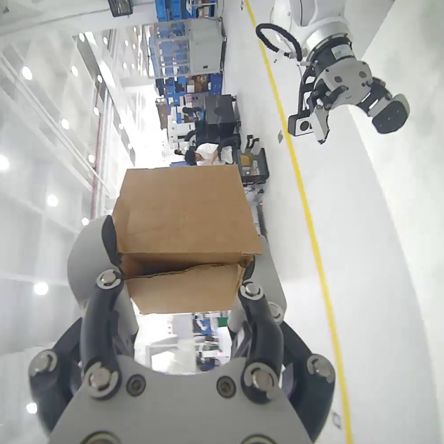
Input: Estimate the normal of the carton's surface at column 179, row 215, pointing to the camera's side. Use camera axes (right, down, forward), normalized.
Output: [0.11, -0.65, -0.75]
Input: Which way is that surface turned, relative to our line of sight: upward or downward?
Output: upward
